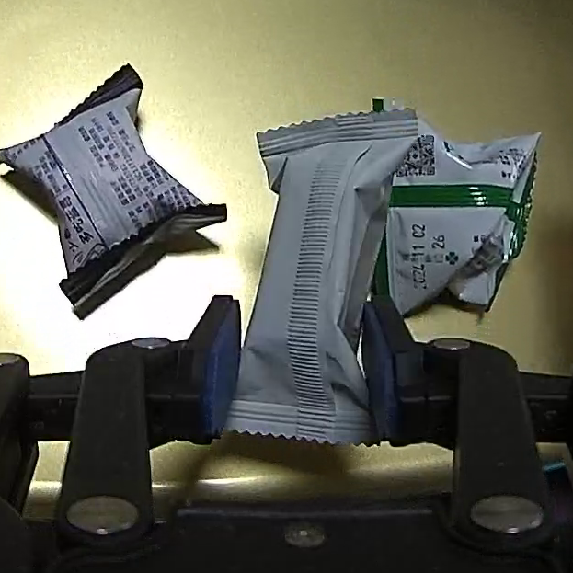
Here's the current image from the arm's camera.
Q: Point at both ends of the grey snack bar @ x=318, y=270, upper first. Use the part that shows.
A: x=345, y=97 and x=290, y=442
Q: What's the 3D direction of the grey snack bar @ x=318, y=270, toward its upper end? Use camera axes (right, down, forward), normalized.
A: (0.17, -0.96, 0.23)
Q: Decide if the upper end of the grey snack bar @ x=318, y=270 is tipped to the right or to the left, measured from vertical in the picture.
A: right
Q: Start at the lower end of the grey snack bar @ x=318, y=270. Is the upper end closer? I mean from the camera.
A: no
